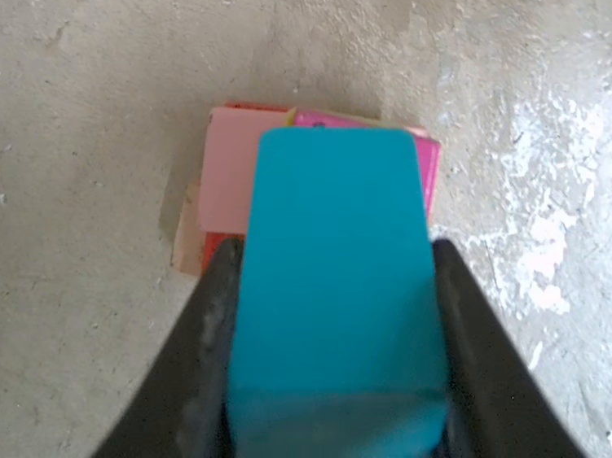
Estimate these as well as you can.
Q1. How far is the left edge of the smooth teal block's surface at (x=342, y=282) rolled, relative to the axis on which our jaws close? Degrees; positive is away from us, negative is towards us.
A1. -1

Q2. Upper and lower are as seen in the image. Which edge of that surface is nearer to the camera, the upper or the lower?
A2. The lower edge

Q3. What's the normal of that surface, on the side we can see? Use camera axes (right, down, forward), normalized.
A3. [-0.02, -0.54, -0.84]

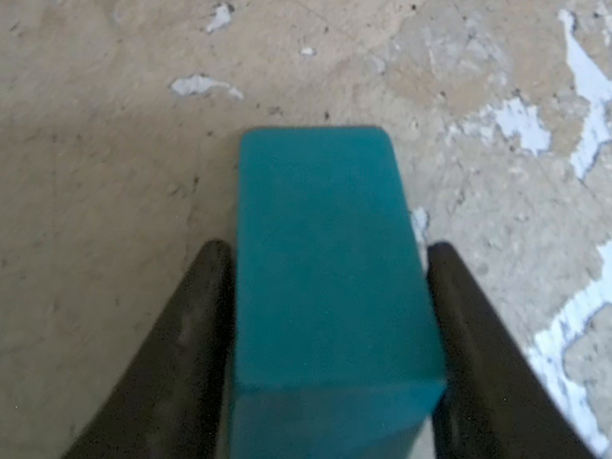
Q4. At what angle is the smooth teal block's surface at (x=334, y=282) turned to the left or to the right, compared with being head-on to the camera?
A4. 7 degrees to the right

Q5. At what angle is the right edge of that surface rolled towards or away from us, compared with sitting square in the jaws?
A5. 6 degrees away from us

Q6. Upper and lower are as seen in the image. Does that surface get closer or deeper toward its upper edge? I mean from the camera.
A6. Deeper

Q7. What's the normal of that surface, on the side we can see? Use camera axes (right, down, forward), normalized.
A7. [0.08, -0.44, -0.90]

